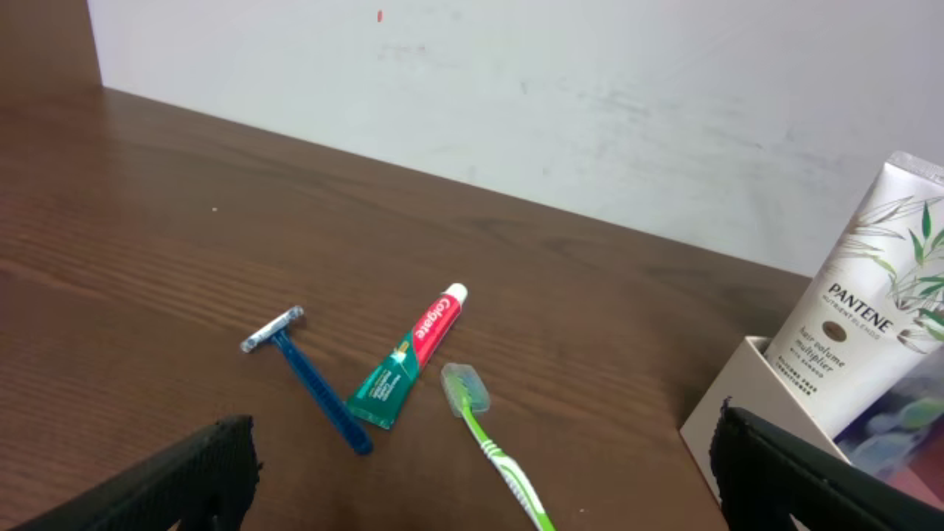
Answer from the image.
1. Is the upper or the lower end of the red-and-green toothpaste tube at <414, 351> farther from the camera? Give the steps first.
Ends: lower <363, 421>; upper <462, 285>
Axis, upper to lower (right, down, forward): (-0.40, 0.53, -0.75)
Result: Upper
